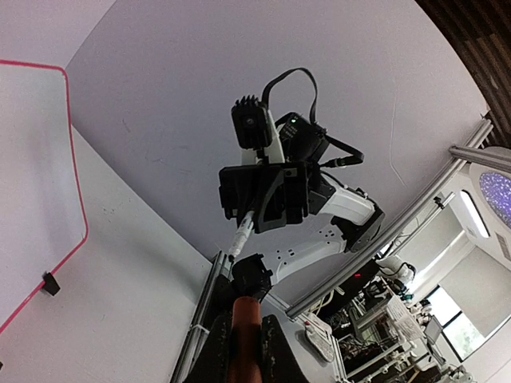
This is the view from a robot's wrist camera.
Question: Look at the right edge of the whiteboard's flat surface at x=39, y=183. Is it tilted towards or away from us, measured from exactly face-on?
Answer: Away.

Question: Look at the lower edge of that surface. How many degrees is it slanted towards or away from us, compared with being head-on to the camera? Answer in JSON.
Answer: {"direction": "towards", "degrees": 3}

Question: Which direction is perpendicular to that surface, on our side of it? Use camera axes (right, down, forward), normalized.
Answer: (1.00, -0.03, 0.04)

